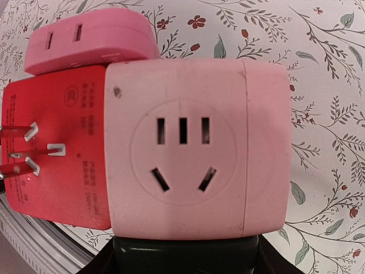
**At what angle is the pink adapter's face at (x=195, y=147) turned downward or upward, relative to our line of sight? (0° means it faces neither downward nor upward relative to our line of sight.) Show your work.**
Normal (right, down, forward): (-0.01, 0.02, -1.00)
Result: down by 4°

